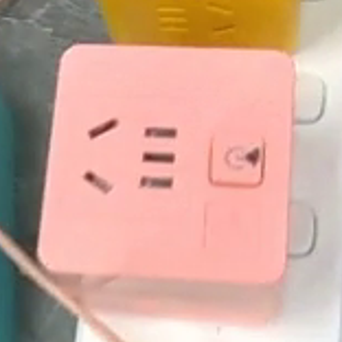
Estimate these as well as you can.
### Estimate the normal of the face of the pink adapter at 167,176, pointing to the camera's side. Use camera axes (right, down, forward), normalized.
x=-0.09, y=-0.32, z=-0.94

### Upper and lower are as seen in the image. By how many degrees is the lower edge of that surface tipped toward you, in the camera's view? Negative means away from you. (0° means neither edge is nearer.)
18

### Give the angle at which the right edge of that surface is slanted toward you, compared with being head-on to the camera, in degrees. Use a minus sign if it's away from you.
6

